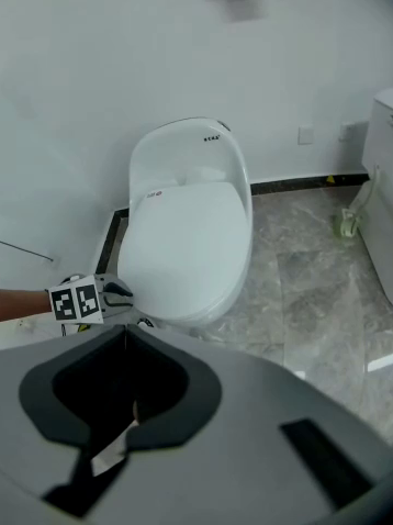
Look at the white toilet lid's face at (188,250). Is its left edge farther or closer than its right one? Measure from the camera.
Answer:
farther
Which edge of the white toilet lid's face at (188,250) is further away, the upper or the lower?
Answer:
the upper edge
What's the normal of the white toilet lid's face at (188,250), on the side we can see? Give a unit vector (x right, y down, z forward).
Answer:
x=-0.14, y=-0.33, z=-0.93
